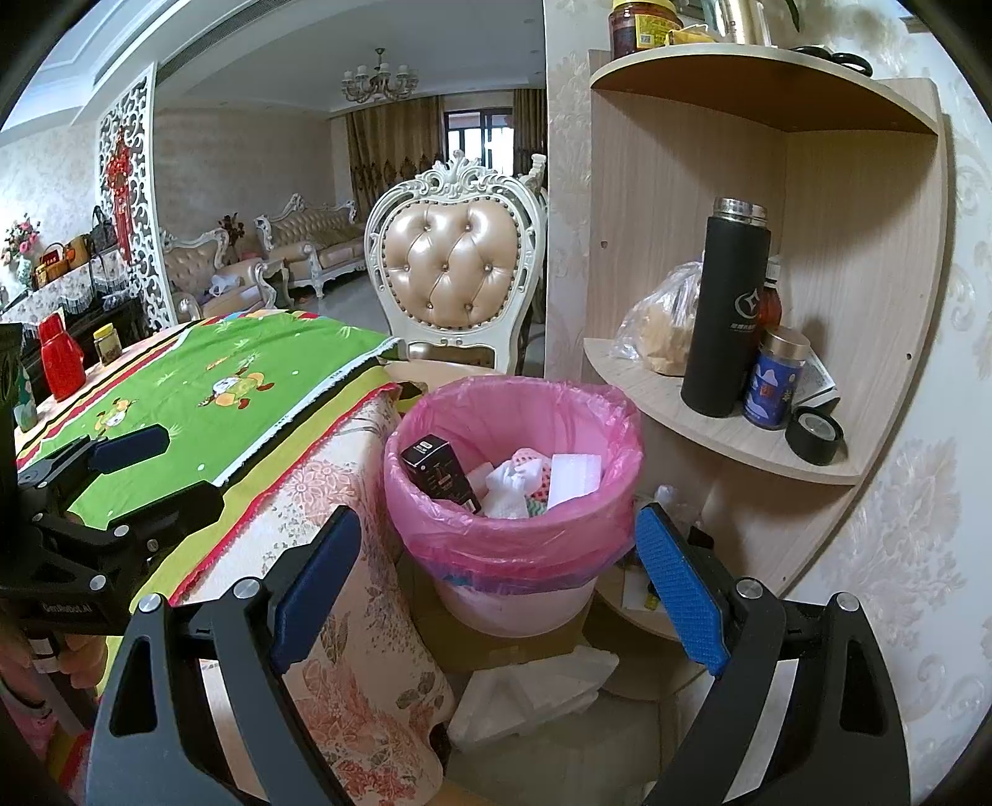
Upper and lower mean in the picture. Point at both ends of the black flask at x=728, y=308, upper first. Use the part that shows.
x=739, y=200 and x=705, y=415

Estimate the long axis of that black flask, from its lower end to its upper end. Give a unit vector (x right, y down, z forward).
[-0.06, -0.85, -0.53]

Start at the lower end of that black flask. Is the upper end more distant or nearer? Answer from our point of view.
nearer

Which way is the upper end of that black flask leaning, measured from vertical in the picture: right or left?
right

